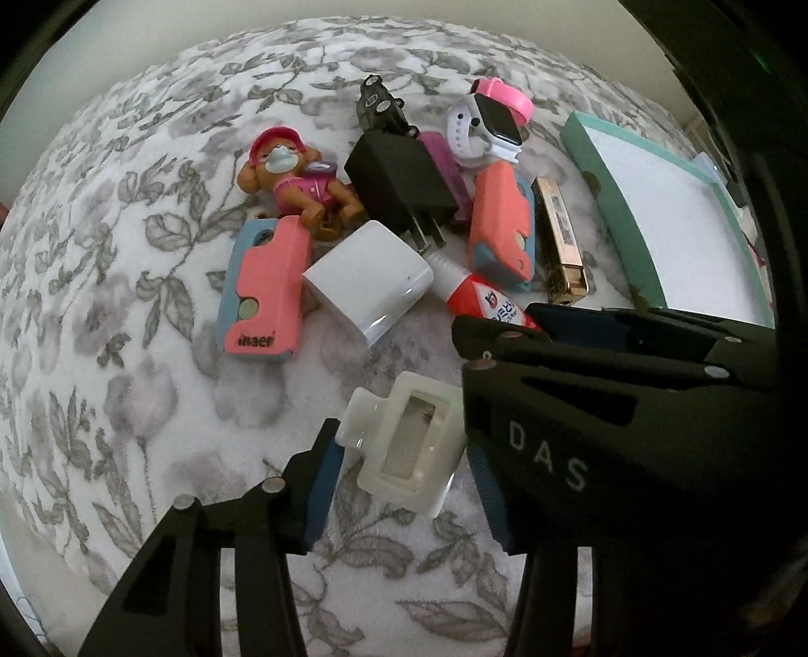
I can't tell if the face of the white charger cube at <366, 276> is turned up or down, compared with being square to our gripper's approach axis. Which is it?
up
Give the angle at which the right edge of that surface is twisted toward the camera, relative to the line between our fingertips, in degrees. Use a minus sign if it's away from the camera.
-5
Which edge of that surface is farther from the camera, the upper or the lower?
upper
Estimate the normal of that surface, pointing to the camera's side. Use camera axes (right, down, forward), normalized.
x=0.10, y=-0.28, z=-0.95
